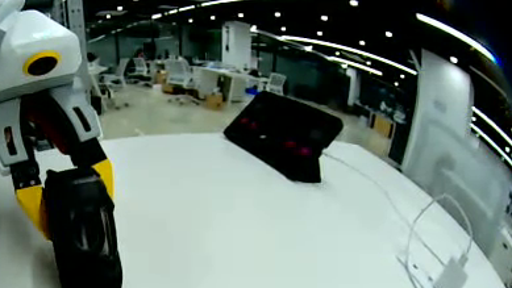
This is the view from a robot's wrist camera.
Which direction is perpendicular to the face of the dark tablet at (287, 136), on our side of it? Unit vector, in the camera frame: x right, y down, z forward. x=-0.50, y=-0.50, z=-0.71
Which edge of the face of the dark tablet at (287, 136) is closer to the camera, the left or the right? The right edge.
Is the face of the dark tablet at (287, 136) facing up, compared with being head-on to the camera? Yes.
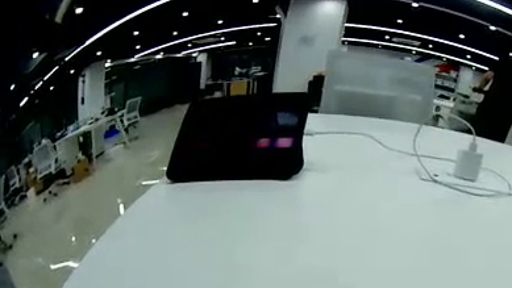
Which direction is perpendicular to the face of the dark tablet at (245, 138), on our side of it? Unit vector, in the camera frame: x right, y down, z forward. x=-0.26, y=-0.32, z=-0.91
